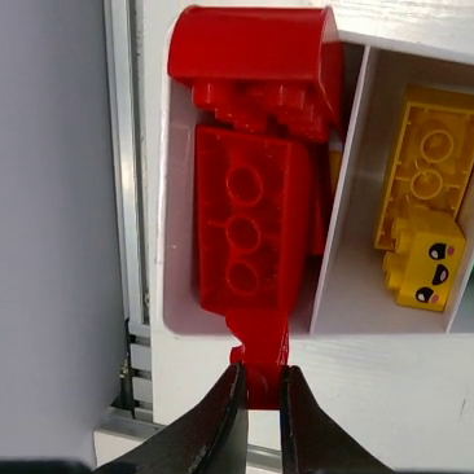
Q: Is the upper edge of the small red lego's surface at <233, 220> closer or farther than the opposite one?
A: closer
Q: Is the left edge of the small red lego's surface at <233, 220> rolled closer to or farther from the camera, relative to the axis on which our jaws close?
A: farther from the camera
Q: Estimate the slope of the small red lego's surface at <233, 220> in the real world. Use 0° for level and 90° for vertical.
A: 9 degrees
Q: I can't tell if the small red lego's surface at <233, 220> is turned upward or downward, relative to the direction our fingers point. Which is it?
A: upward
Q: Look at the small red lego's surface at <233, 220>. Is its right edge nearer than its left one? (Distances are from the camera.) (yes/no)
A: yes
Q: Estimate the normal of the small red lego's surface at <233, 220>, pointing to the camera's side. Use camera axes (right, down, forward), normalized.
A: x=-0.43, y=0.32, z=-0.84
